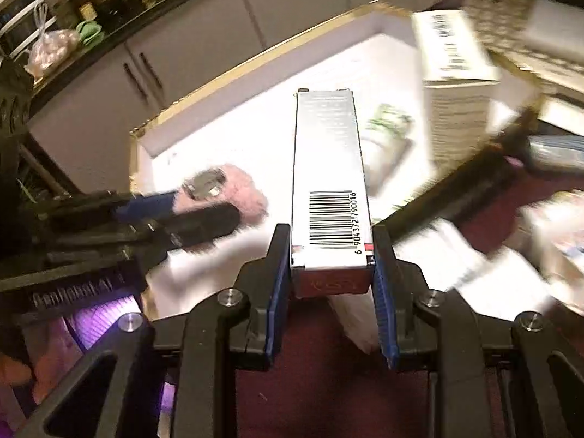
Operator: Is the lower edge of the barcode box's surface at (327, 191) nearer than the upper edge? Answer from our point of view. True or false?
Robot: true
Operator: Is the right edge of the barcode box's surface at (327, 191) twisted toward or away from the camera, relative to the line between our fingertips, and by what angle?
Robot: 3° toward
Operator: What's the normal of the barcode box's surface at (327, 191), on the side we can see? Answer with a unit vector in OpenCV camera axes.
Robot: [-0.13, -0.52, -0.84]
